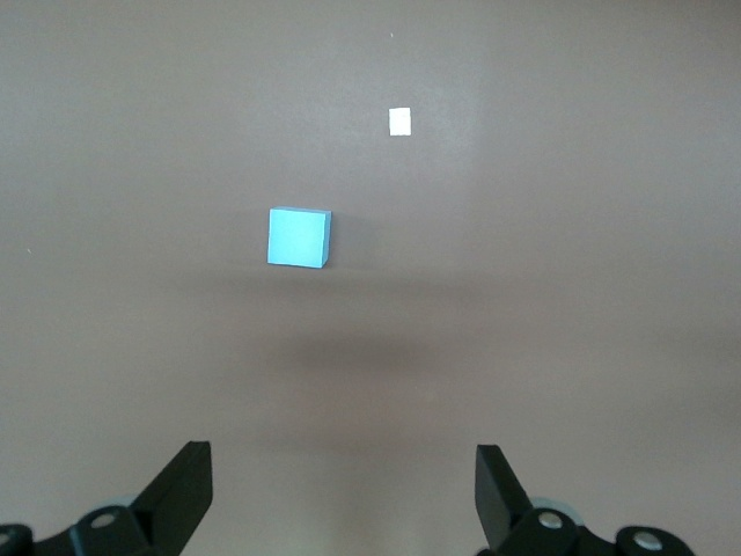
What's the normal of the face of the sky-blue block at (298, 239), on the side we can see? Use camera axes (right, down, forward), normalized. (-0.03, 0.25, -0.97)
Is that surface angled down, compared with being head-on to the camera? yep
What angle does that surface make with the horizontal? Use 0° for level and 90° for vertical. 3°
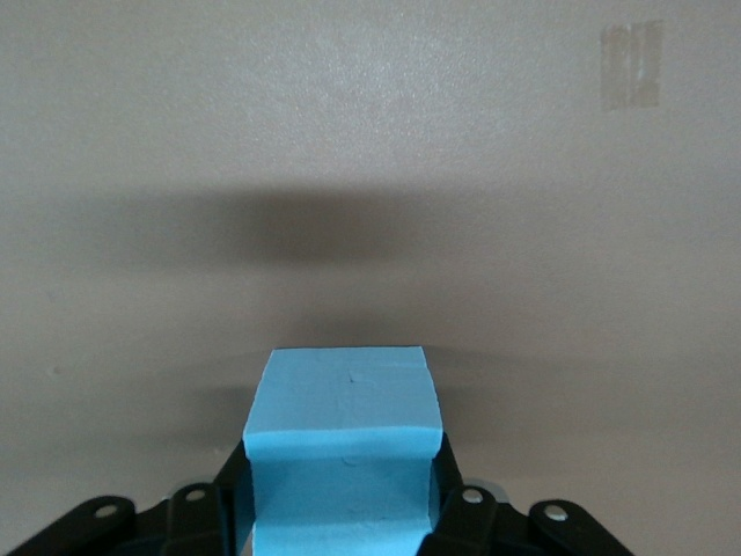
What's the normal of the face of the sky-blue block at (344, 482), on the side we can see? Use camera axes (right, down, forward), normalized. (0.04, 0.15, -0.99)
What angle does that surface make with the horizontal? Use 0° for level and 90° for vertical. 7°
